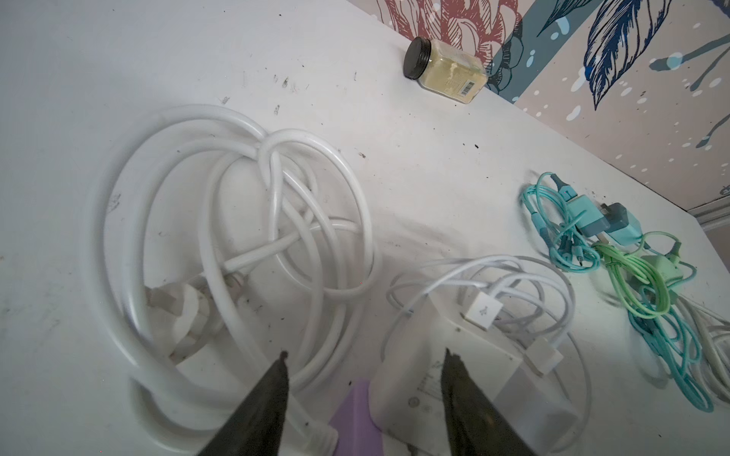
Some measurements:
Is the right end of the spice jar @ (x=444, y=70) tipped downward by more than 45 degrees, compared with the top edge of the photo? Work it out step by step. Ends: right (x=482, y=89); left (x=406, y=51)
Result: No.
